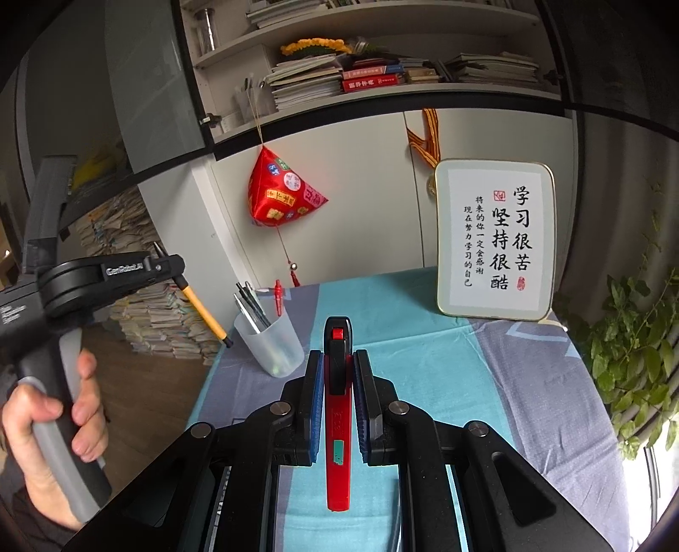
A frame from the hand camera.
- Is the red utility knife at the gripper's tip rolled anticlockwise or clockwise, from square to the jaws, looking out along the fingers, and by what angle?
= 1° anticlockwise
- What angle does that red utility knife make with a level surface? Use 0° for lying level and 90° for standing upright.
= 48°
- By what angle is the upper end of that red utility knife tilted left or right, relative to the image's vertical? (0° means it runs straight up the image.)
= 1° left
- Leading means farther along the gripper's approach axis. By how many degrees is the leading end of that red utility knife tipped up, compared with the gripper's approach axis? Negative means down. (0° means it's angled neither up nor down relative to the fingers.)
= 71
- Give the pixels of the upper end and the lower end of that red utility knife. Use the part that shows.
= column 336, row 317 and column 339, row 511
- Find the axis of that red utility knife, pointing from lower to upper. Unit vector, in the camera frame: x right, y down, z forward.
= [-0.01, -0.99, 0.13]
